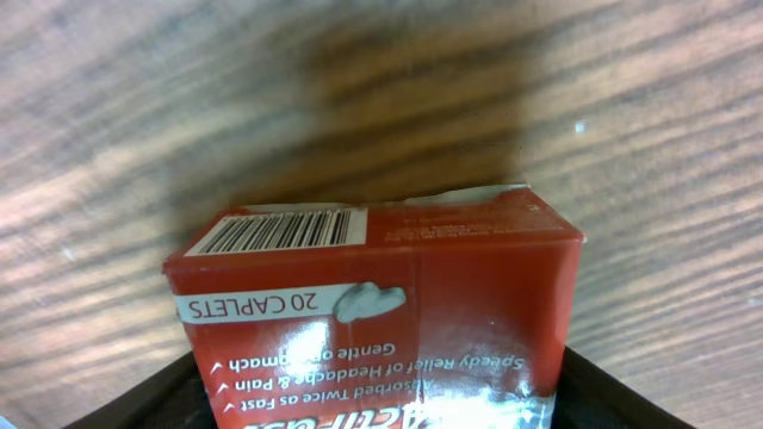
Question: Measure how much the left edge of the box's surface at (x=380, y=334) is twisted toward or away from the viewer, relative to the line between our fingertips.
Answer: toward by 2 degrees

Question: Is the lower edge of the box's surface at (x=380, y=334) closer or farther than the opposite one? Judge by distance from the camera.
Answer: farther

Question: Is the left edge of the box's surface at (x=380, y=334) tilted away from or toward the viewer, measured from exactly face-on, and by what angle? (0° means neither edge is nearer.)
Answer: toward by 3 degrees

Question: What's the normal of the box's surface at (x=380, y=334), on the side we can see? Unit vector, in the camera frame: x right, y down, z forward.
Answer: x=0.04, y=0.32, z=-0.95

